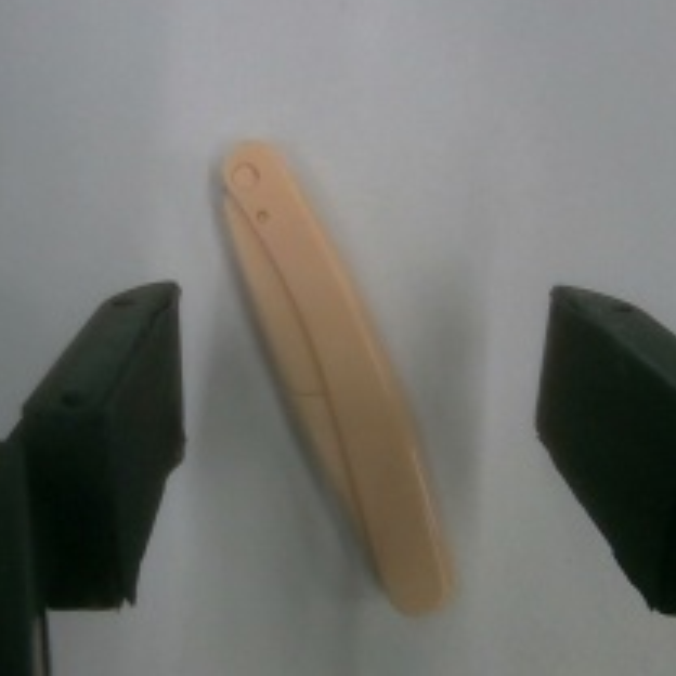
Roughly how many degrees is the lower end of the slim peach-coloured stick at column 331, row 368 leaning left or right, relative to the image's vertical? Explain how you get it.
Ends: lower column 433, row 609; upper column 237, row 144
Result: 23 degrees right.
